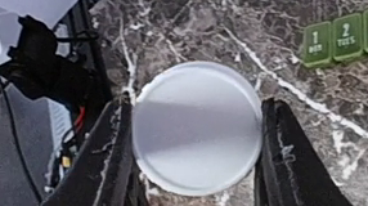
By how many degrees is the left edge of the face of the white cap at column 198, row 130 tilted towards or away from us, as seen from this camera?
away by 2 deg
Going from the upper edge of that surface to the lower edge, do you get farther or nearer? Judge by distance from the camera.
farther
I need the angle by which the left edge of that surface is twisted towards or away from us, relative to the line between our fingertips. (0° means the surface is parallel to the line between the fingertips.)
away by 2 deg
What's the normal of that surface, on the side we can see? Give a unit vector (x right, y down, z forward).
x=-0.07, y=0.15, z=-0.99
